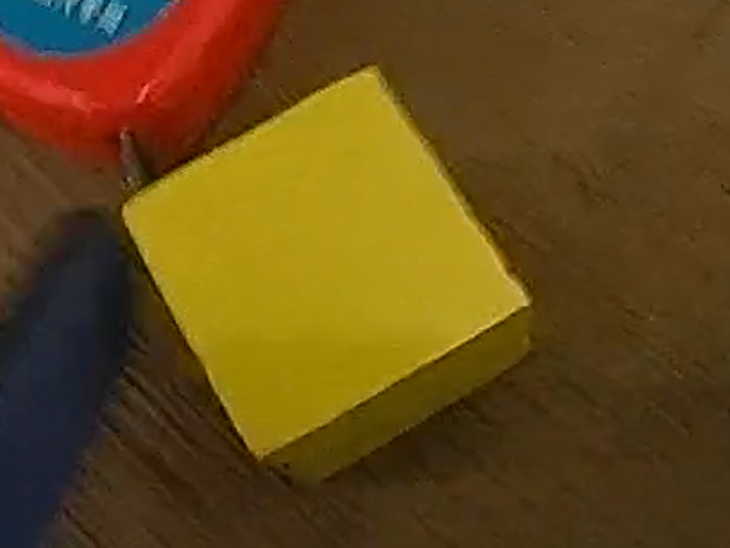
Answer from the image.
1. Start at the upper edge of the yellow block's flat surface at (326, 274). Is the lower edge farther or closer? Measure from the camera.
closer
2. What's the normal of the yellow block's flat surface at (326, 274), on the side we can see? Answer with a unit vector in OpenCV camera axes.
(-0.12, -0.29, -0.95)
